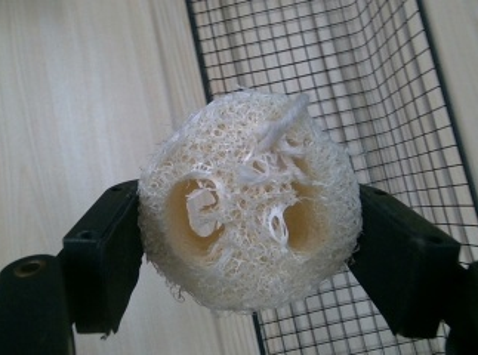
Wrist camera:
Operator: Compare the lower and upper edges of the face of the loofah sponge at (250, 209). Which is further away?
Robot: Lower
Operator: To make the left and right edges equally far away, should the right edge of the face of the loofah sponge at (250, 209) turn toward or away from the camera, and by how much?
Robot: Turn it 3° toward the camera
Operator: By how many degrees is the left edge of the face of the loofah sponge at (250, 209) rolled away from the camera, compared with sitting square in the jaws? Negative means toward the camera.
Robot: 4
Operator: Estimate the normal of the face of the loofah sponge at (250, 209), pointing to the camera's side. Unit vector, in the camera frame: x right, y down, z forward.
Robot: [0.02, 0.09, -1.00]
